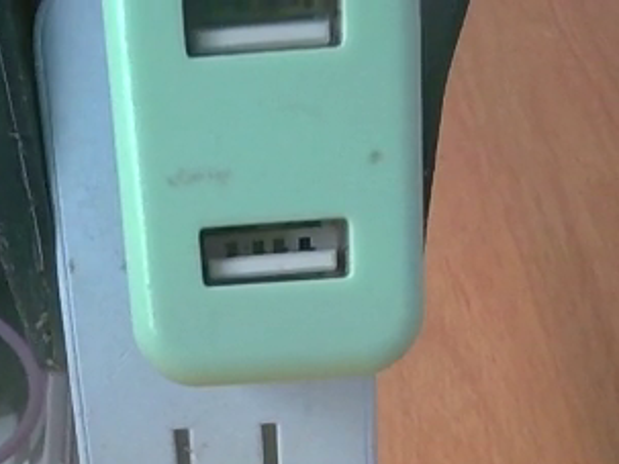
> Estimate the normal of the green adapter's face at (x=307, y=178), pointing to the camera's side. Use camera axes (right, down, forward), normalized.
x=0.05, y=-0.04, z=-1.00
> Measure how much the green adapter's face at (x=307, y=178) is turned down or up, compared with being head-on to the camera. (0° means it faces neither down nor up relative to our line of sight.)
6 degrees up
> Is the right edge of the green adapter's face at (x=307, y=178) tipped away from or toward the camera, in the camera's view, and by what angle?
3 degrees away
